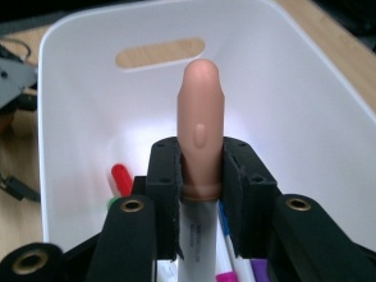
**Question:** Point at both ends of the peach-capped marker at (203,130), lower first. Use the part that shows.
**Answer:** (201,200) and (205,59)

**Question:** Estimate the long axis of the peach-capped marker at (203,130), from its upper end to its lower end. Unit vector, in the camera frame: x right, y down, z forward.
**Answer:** (-0.02, 1.00, 0.03)

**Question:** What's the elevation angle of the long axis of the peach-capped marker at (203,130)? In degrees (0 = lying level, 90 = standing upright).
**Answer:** 33°.

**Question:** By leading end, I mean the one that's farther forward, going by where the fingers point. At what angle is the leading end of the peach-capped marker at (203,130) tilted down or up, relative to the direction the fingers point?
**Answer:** Up by 74°.

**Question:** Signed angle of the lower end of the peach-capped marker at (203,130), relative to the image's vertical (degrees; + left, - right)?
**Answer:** 1

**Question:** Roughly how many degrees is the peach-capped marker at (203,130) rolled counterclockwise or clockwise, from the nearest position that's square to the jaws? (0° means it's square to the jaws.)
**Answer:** Clockwise by 1°.

